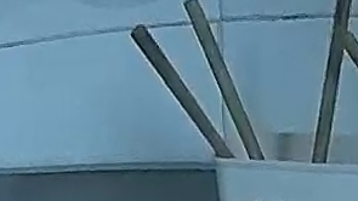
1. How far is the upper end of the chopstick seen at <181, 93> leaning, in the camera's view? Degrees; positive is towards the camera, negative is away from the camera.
16
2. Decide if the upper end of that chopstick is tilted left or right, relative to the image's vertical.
Left.
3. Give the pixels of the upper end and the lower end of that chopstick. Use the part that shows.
<134, 26> and <228, 160>
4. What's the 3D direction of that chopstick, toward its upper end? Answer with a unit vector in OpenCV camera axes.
x=-0.55, y=-0.79, z=-0.28
